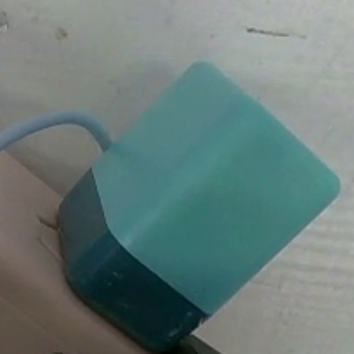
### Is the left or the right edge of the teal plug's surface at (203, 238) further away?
The right edge.

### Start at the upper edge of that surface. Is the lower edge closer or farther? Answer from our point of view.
Farther.

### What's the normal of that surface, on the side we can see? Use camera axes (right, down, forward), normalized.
(0.21, 0.30, -0.93)

